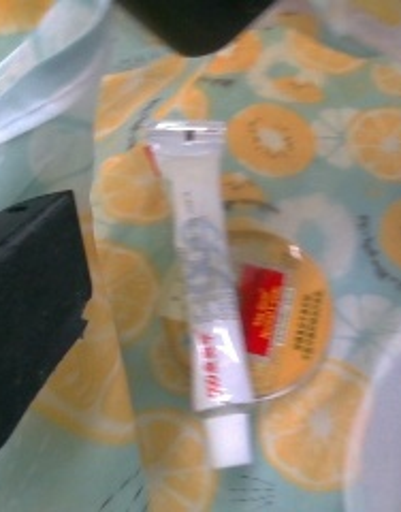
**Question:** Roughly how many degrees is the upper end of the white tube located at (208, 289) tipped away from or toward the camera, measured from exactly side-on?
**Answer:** Away from the camera by 26°

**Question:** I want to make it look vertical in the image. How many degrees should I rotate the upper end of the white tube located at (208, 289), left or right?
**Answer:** Turn it right by 7°

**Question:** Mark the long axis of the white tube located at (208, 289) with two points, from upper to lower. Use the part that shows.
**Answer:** (187, 118) and (231, 466)

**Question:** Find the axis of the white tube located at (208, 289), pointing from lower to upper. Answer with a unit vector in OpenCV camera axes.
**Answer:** (-0.11, -0.88, 0.45)

